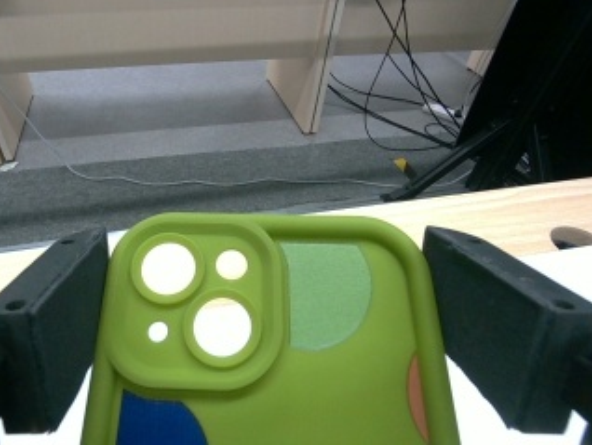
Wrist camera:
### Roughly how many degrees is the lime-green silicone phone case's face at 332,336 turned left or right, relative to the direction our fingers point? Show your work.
Normal (right, down, forward): [0.17, -0.26, -0.95]
Fingers: [-0.15, -0.30, 0.94]
Result: right by 1 deg

